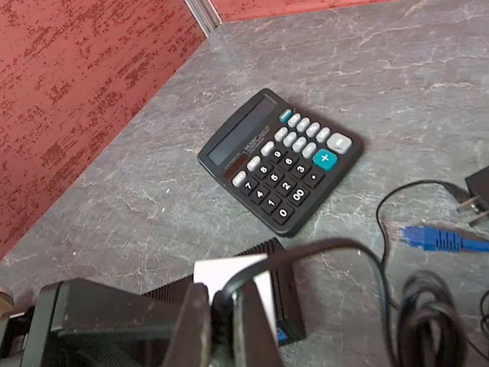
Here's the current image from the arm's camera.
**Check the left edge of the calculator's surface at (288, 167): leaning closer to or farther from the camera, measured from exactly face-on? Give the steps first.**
Normal (right, down, forward): (-0.39, -0.58, -0.71)
Result: farther from the camera

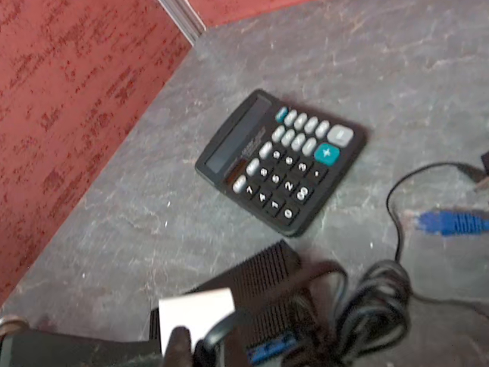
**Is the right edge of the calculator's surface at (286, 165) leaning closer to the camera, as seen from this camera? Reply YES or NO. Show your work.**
Normal (right, down, forward): (-0.45, -0.54, -0.71)
Result: YES

